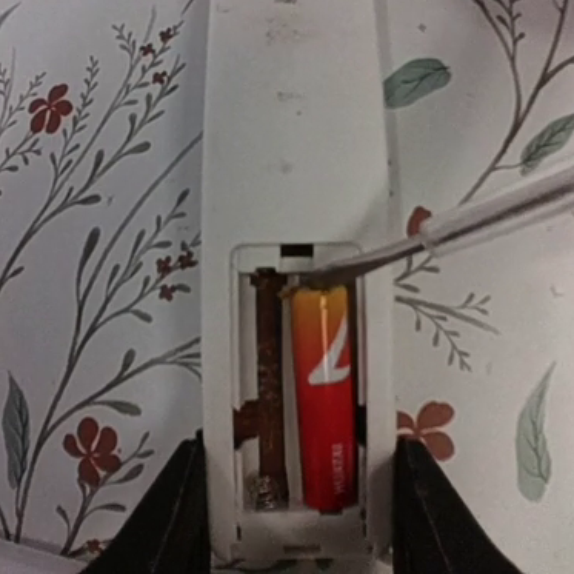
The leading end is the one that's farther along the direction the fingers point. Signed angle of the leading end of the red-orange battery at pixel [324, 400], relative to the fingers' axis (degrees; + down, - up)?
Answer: -55
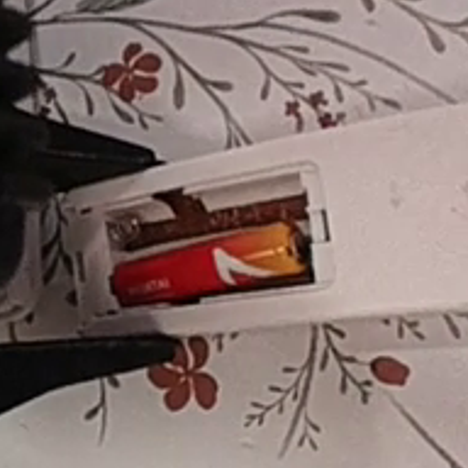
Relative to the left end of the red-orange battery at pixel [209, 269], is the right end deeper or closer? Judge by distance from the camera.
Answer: closer
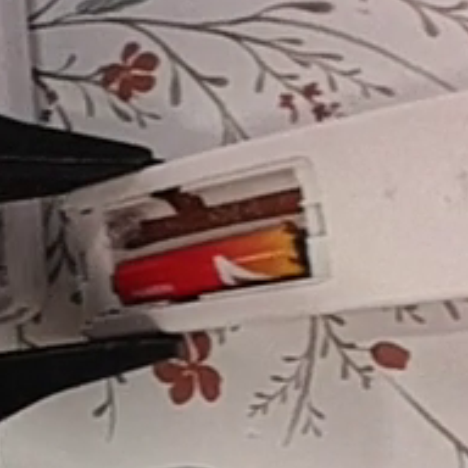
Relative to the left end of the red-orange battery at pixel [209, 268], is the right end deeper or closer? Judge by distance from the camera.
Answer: closer
